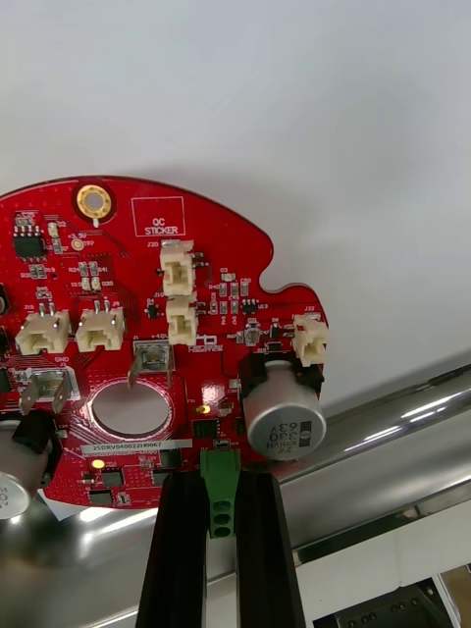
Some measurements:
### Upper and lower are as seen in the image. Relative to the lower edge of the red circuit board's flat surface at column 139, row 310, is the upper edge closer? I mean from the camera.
Yes

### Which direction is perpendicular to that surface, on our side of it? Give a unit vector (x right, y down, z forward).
(0.13, 0.45, -0.88)

